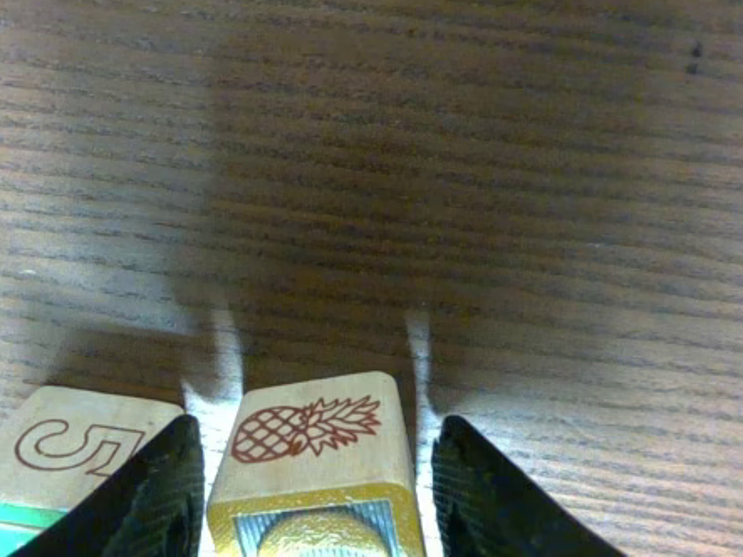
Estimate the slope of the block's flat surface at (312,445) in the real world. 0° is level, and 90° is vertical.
87°.

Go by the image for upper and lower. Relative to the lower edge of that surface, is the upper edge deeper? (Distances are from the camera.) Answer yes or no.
Yes.

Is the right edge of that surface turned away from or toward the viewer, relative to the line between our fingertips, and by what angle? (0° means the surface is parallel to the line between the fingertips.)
Toward by 8°.

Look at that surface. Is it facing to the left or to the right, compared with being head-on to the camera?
Left.

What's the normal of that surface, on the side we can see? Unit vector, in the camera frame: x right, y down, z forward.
(-0.10, -0.91, -0.40)

